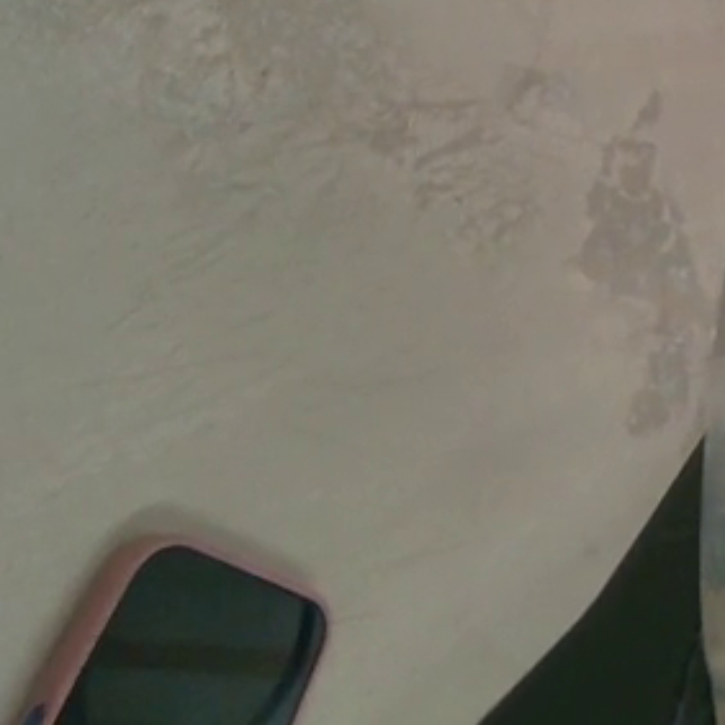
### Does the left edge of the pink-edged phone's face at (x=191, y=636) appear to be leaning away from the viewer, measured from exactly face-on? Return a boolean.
False

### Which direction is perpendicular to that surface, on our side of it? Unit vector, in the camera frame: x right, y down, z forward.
x=0.69, y=0.01, z=-0.73

